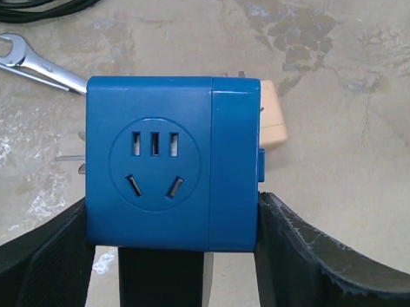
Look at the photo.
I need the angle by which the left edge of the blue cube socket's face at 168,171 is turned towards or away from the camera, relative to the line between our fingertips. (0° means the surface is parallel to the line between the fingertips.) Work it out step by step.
Normal (right, down, forward): (-0.07, 0.07, -1.00)
Line between the fingertips: (1.00, 0.01, 0.02)
Result: away by 6 deg
